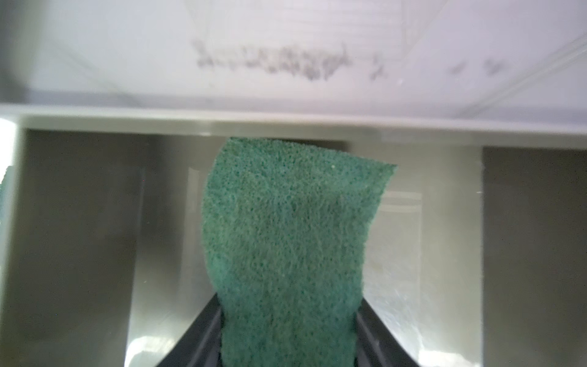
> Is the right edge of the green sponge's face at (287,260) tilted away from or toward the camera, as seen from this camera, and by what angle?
3 degrees toward
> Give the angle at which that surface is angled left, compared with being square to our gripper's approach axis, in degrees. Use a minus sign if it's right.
3
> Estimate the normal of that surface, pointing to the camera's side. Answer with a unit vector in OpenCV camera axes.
[-0.02, -0.02, -1.00]
